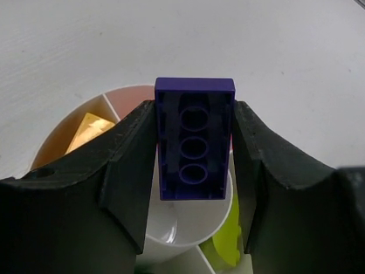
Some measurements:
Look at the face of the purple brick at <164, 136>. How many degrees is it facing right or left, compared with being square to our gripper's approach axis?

2 deg right

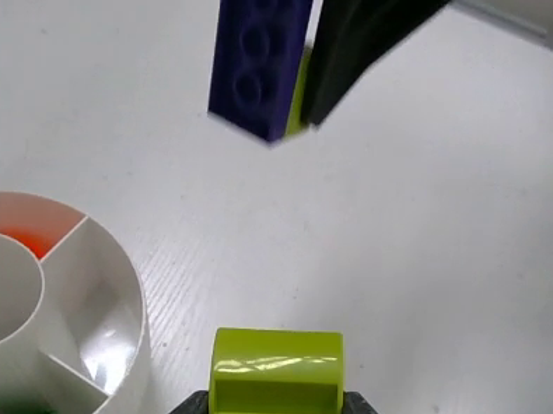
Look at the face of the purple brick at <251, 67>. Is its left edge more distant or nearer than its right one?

More distant

